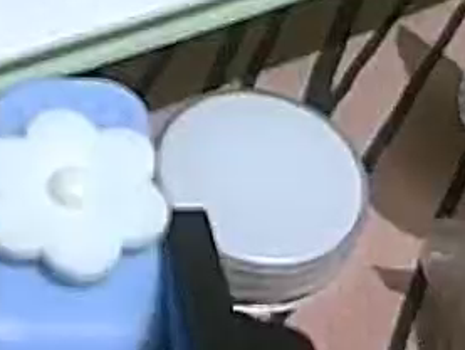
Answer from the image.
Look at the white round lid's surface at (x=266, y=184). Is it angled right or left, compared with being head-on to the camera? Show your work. Normal (right, down, forward): x=0.22, y=-0.59, z=-0.78
Result: Right.
